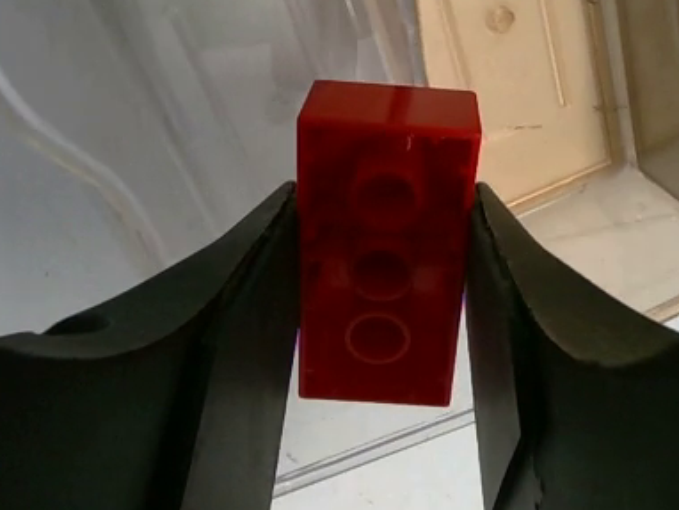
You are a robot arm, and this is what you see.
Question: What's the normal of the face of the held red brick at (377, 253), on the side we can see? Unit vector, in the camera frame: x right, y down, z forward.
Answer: [-0.12, 0.53, -0.84]

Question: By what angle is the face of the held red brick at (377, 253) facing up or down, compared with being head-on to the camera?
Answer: 32 degrees down

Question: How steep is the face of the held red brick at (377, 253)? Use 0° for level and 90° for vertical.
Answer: 20 degrees

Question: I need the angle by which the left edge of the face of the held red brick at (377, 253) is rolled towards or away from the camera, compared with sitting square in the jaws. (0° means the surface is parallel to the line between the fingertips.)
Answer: 1 degree away

